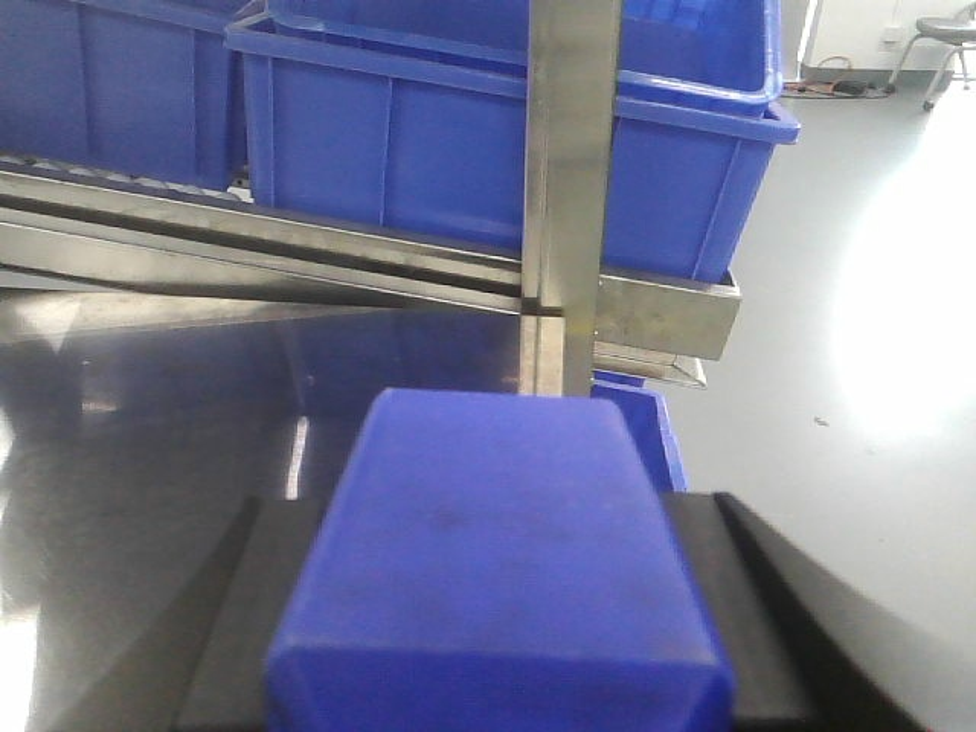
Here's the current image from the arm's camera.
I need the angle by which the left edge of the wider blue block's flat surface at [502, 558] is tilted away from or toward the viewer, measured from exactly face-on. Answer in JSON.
{"direction": "toward", "degrees": 2}
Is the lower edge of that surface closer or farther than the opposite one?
Closer
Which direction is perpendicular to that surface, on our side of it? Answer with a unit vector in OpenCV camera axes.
(0.01, -0.91, -0.42)
